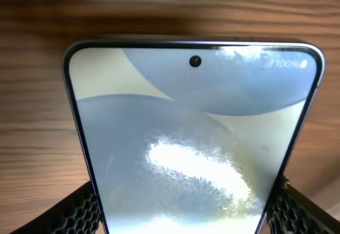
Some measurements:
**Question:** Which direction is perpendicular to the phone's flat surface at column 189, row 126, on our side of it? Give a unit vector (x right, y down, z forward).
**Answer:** x=-0.01, y=0.48, z=-0.87

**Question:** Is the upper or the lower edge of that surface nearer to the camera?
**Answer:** upper

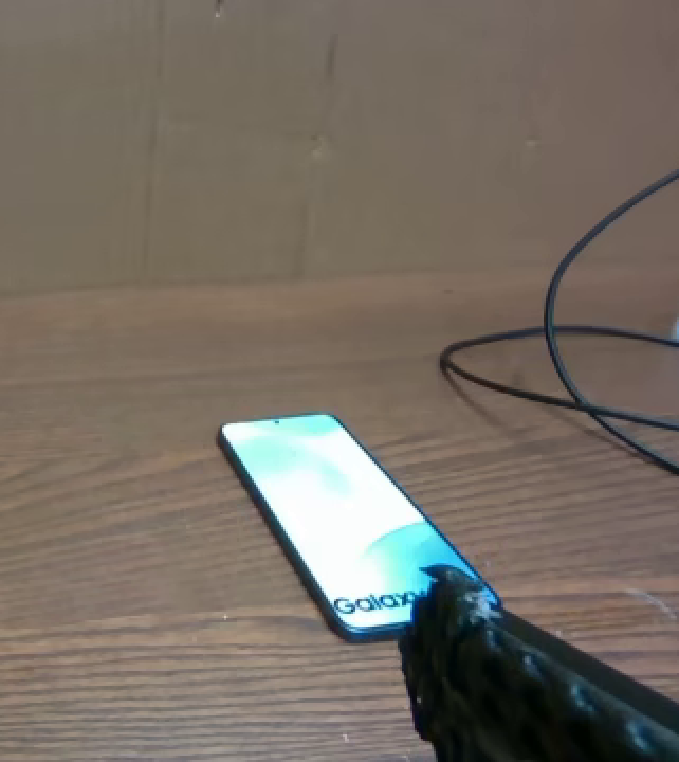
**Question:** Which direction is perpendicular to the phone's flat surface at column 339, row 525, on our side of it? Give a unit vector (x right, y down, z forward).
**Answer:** x=0.17, y=-0.86, z=-0.49

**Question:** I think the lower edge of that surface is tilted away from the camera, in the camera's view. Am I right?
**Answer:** nope

